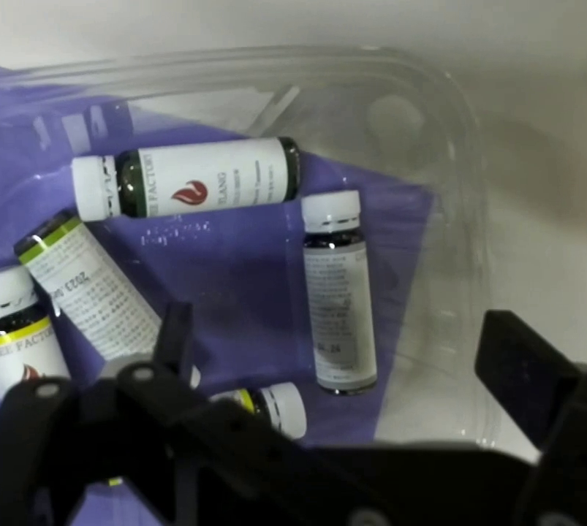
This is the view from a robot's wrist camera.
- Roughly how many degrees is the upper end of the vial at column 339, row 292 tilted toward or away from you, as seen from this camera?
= toward me by 8°
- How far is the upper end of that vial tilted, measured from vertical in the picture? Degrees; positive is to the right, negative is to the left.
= -6
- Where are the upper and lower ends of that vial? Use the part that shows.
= column 328, row 192 and column 350, row 394
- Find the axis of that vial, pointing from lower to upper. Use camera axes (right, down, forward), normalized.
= (-0.11, -0.99, -0.07)
